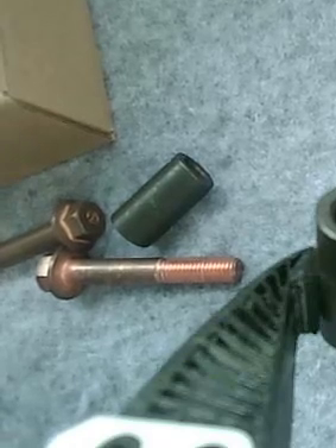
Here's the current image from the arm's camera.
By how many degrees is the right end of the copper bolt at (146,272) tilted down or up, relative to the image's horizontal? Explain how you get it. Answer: Ends: right (242,270); left (36,273)
Result: 1° up
